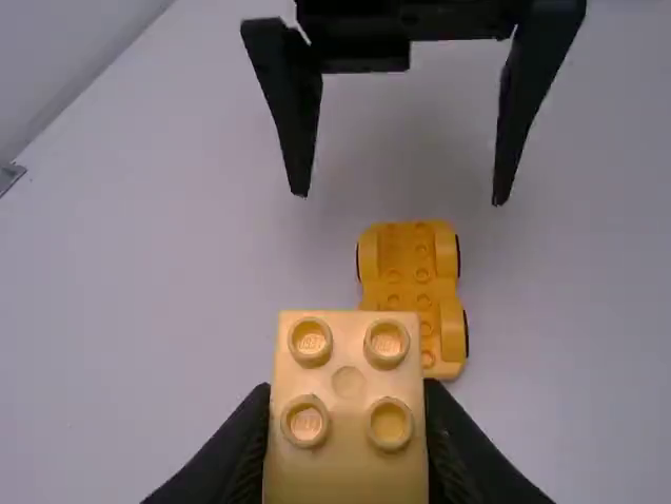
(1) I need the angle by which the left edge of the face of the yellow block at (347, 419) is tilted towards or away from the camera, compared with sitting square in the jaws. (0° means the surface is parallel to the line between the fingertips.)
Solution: away from the camera by 1°
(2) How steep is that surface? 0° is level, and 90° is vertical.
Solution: 11°
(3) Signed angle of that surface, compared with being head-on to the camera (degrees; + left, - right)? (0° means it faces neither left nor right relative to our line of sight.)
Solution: 1
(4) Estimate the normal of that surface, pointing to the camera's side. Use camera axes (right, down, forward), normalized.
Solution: (-0.05, -0.43, -0.90)
